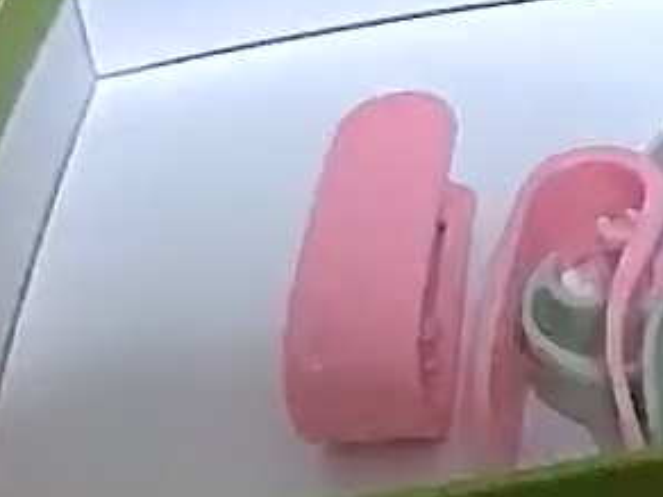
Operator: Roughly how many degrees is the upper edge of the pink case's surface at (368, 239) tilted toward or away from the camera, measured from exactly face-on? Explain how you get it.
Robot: Normal (right, down, forward): [-0.23, -0.65, -0.72]
Result: Away by 42 deg.
